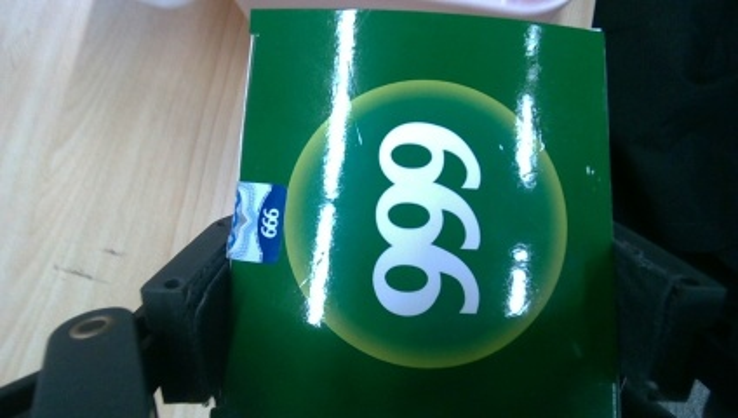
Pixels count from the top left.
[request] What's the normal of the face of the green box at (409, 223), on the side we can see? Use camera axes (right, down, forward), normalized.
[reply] [0.00, -0.09, -1.00]
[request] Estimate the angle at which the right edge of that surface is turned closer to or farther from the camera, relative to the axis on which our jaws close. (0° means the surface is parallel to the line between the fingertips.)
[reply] 0°
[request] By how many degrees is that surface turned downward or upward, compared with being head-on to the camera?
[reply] up by 3°
